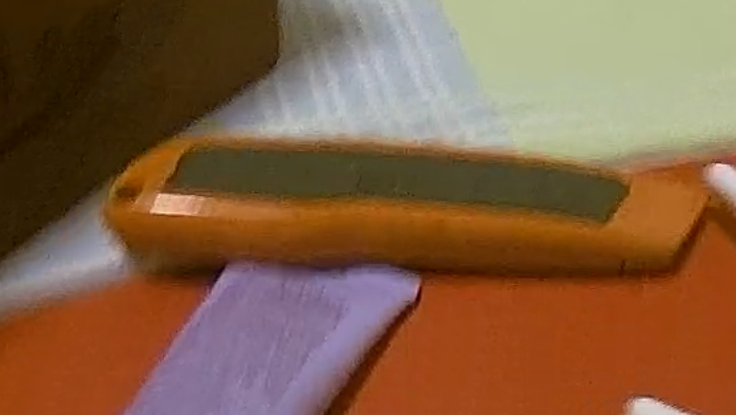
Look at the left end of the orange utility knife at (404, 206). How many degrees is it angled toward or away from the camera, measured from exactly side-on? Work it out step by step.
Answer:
Ends: left (105, 198); right (703, 232)
Axis, right to left (right, down, forward): (-1.00, -0.06, -0.06)
Result: 6° toward
